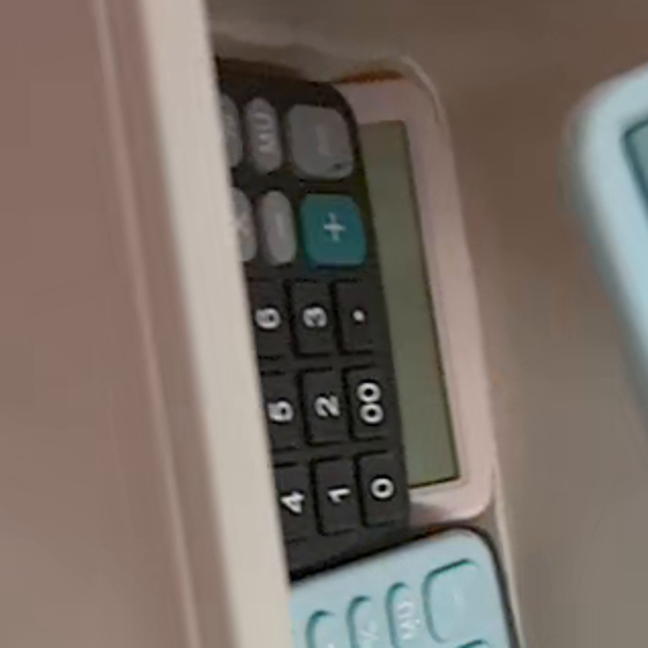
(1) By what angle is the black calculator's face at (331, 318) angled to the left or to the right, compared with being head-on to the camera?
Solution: right by 47°
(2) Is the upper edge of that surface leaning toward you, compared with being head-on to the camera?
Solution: no
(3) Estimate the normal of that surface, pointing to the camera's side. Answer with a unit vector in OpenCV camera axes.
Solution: x=0.71, y=-0.19, z=-0.68
